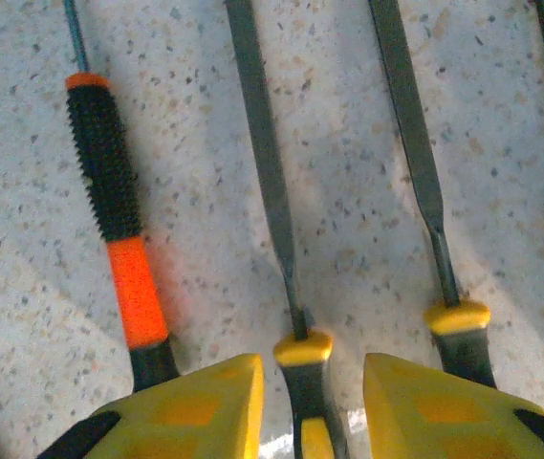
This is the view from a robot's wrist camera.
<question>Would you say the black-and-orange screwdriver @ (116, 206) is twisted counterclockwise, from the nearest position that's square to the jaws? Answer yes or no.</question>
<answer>Yes.</answer>
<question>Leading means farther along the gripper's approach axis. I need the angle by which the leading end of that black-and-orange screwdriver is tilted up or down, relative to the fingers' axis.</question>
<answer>Up by 70°.</answer>
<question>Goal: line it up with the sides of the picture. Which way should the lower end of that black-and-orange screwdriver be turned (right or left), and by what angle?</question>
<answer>Turn it left by 14°.</answer>
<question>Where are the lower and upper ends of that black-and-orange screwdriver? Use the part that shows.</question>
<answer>(159, 383) and (66, 0)</answer>
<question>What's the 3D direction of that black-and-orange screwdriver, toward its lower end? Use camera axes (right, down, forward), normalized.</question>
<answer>(0.20, 0.98, 0.07)</answer>
